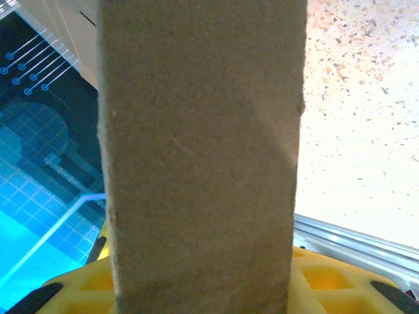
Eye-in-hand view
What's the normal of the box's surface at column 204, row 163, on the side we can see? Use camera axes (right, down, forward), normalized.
x=0.22, y=0.12, z=-0.97
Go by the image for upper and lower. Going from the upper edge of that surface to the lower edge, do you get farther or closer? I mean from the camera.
farther
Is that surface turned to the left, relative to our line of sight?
no
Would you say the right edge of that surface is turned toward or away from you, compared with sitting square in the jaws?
away
